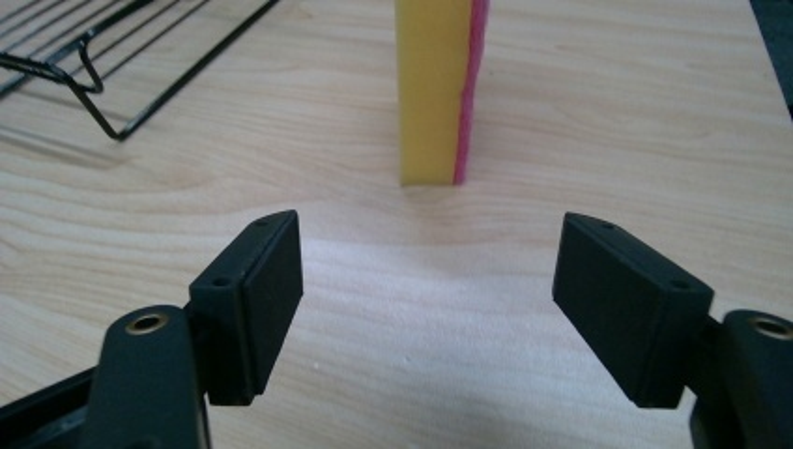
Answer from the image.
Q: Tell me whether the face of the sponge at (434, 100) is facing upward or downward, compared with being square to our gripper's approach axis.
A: Down.
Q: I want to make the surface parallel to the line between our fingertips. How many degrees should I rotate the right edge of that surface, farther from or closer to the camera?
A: Turn it 4° farther from the camera.
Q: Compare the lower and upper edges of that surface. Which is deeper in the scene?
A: Lower.
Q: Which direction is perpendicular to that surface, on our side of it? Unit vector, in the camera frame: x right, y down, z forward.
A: x=-0.06, y=0.82, z=-0.57
